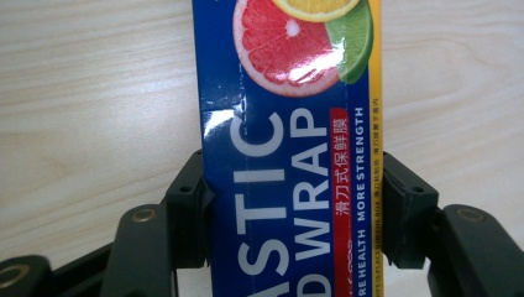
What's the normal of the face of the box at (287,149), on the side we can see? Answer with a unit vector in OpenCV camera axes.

(-0.02, 0.07, -1.00)

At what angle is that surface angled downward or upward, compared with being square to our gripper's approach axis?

13° upward.

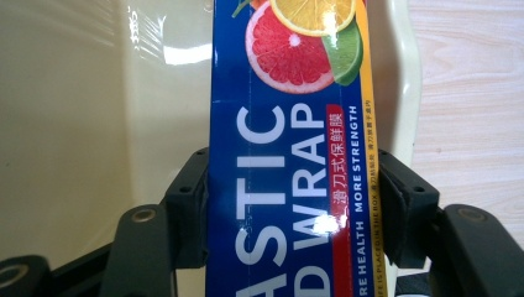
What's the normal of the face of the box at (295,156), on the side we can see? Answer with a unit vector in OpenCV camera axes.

(0.01, -0.12, -0.99)

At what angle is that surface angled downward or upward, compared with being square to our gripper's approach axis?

24° upward.

